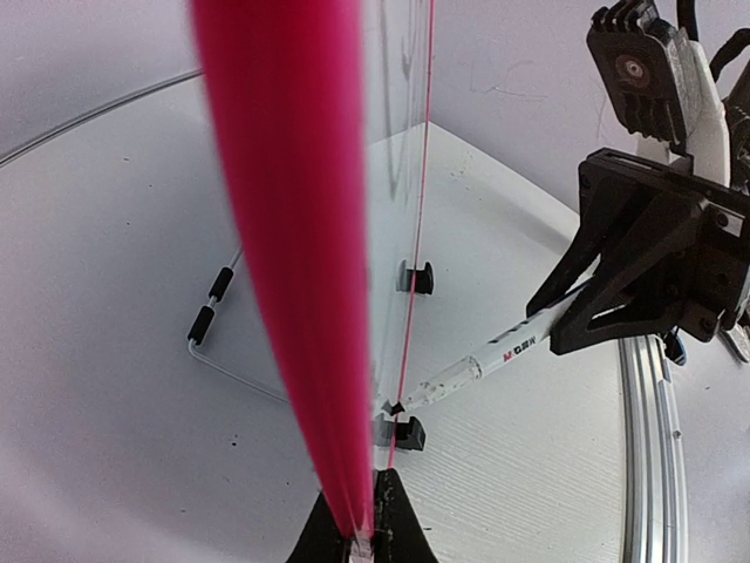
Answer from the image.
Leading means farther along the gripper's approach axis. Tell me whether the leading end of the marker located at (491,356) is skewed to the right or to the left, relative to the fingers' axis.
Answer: Right.
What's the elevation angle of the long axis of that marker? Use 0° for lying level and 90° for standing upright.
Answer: 28°.
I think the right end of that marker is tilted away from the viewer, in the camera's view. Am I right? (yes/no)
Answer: Yes.
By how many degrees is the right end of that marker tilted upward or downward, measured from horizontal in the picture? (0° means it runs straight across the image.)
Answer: Up by 32°.
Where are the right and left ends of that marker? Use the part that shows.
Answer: (588,290) and (391,415)
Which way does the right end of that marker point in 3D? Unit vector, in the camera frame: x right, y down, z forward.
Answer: [0.88, -0.45, 0.17]
